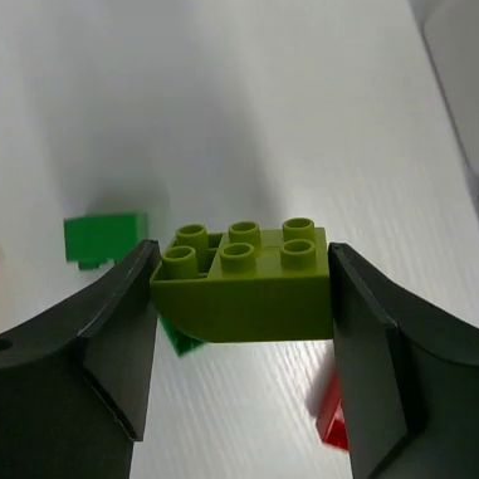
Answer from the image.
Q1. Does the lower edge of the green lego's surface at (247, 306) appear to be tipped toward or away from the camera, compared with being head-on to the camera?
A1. away

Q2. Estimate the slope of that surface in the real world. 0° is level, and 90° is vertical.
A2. 24°

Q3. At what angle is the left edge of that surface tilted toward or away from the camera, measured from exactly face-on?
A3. away by 8°

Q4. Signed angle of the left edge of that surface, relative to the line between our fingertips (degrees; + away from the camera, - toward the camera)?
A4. 7

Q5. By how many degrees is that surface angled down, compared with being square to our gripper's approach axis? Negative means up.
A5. -29

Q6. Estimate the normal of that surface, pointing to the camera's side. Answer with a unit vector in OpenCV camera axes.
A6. [-0.13, 0.44, -0.89]

